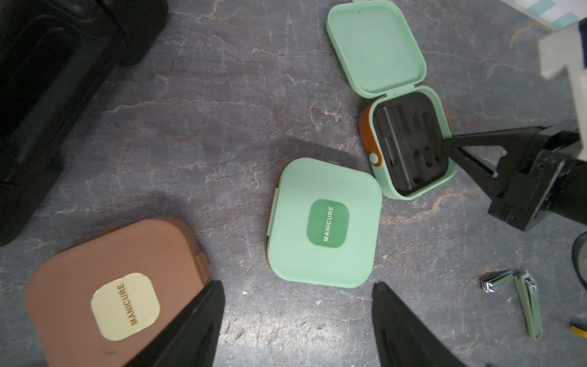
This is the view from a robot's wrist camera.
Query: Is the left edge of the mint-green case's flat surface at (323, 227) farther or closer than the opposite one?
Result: closer
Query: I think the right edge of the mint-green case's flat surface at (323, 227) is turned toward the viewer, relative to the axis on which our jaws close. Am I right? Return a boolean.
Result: false
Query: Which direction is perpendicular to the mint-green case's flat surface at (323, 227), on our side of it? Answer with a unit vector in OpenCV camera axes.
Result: [0.22, -0.05, -0.98]
